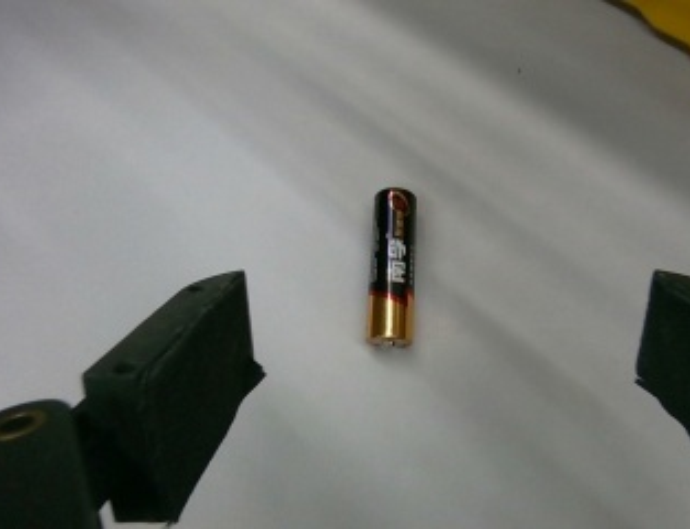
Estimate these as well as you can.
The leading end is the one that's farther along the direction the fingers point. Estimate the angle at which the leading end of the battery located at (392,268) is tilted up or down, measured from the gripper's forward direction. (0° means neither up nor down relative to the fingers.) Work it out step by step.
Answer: Ends: upper (396,188); lower (389,347)
Axis, lower to upper (right, down, forward): (0.08, -0.94, 0.32)
Fingers: (0.11, -0.30, 0.95)
Result: Up by 54 deg.
